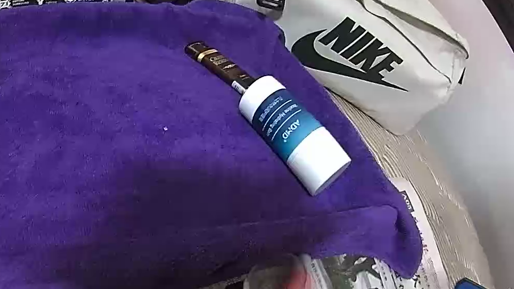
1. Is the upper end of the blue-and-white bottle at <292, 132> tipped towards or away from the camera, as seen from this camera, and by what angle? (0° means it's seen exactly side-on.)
16° away from the camera
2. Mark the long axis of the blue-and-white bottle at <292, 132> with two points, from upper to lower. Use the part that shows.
<246, 88> and <334, 180>
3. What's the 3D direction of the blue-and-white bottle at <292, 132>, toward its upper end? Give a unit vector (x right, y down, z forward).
(-0.65, -0.69, 0.31)
